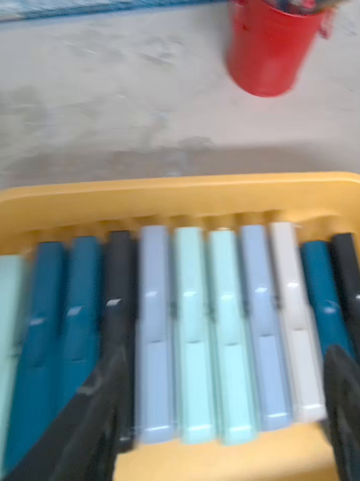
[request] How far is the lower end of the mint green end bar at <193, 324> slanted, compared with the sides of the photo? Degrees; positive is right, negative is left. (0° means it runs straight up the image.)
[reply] 3
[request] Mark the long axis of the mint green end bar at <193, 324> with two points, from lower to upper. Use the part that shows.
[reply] <199, 443> and <188, 227>
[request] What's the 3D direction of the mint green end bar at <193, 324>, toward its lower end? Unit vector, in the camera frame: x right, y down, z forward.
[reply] [0.06, 0.98, -0.19]
